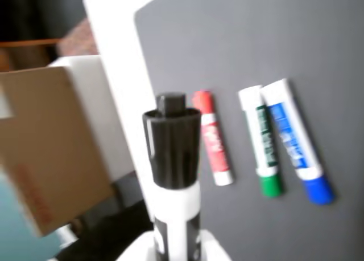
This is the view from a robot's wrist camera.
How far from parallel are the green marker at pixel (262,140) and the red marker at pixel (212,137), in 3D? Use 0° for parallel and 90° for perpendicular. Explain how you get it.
Ends: upper (250,87); lower (274,196)
Axis, lower to upper (right, down, forward): [-0.29, -0.94, -0.18]
Other ends: upper (202,90); lower (223,185)
Other axis, lower to upper: [-0.25, -0.94, -0.21]
Result: 2 degrees
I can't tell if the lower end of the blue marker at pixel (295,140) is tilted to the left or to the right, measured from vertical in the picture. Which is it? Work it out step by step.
Ends: lower (323,204); upper (271,83)
Result: right
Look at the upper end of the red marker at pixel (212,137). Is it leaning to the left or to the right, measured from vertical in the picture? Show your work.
Ends: upper (202,90); lower (223,185)
Result: left
